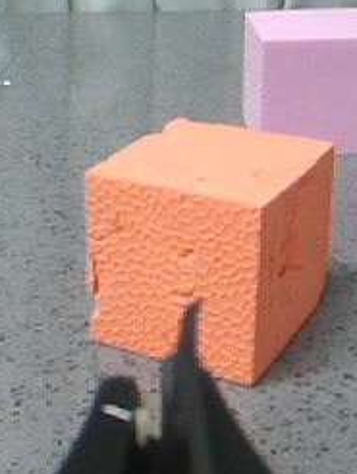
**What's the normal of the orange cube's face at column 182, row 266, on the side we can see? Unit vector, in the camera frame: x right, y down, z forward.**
(-0.46, 0.39, -0.80)

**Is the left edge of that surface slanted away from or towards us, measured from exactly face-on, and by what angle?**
Away from us by 30 degrees

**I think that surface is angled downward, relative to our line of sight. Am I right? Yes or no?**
Yes

